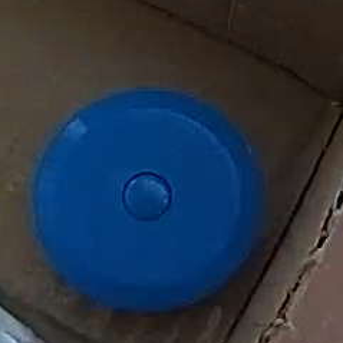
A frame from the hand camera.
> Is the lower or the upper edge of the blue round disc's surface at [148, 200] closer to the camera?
Lower
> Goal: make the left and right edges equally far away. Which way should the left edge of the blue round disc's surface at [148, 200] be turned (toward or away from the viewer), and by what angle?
Turn it toward the viewer by 3 degrees
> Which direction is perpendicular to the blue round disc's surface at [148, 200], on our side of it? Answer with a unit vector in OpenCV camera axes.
(-0.04, -0.21, -0.98)
